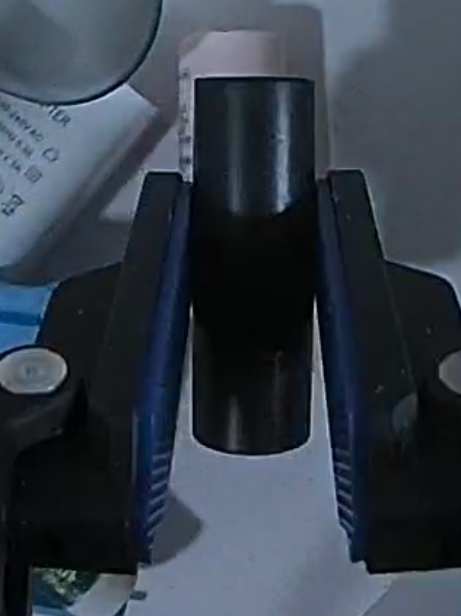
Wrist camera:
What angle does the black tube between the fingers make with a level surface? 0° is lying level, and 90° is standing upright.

7 deg

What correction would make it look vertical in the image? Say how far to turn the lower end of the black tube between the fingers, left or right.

turn it left by 2 deg

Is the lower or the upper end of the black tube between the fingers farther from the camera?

lower

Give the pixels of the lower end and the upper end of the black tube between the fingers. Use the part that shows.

(259, 454) and (248, 78)

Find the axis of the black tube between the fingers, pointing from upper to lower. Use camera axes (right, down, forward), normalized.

(0.03, 0.97, 0.25)

